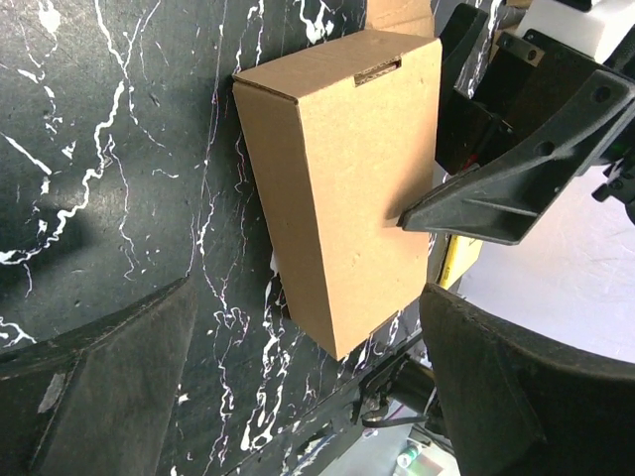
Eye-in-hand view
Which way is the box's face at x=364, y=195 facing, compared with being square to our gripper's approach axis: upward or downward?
up
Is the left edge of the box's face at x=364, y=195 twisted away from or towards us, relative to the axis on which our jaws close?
towards
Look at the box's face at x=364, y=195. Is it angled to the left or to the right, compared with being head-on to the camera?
right
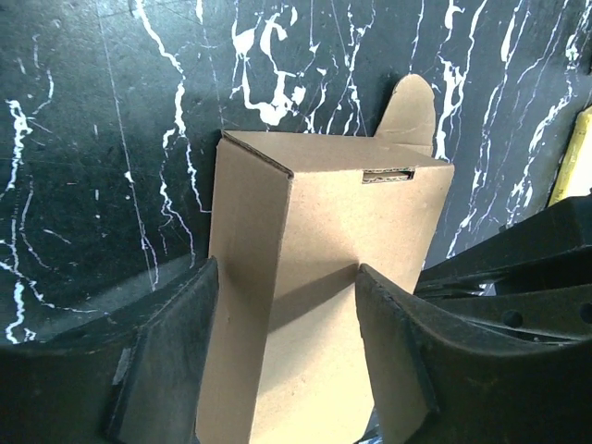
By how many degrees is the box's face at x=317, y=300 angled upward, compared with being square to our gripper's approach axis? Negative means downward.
20
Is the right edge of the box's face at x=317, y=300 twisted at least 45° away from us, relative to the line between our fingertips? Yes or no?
no
